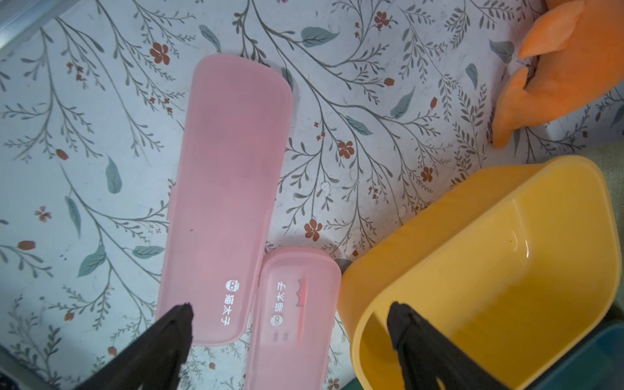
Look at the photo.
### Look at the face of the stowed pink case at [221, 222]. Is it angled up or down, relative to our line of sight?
Down

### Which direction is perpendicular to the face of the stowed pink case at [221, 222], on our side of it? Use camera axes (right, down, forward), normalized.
x=0.23, y=0.14, z=-0.96

